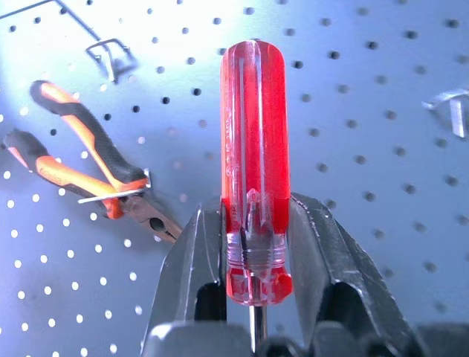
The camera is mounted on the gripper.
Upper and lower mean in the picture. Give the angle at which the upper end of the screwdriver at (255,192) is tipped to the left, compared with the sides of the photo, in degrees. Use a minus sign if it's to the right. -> 1
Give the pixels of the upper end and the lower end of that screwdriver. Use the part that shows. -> (252,40) and (257,350)
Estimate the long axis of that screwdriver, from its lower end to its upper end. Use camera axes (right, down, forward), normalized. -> (-0.01, -1.00, 0.02)
